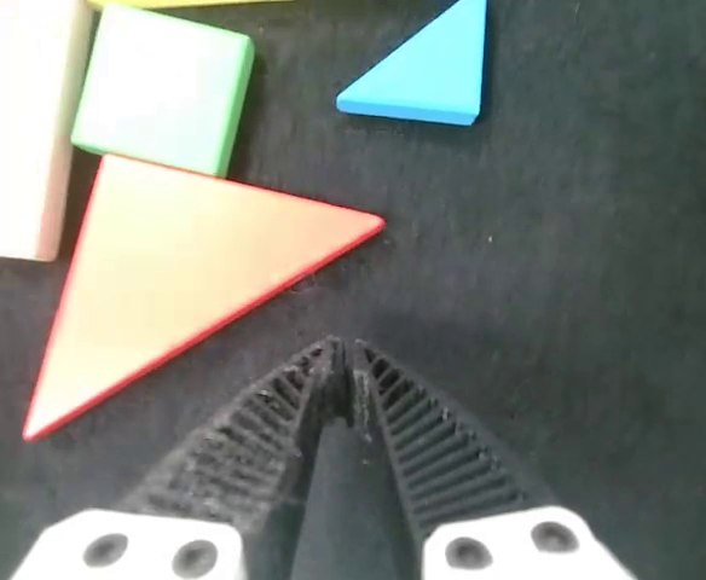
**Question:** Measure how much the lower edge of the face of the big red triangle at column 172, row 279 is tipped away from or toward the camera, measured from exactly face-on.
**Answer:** toward the camera by 3 degrees

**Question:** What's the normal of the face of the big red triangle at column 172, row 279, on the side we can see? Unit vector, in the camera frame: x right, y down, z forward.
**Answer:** (-0.01, -0.04, -1.00)

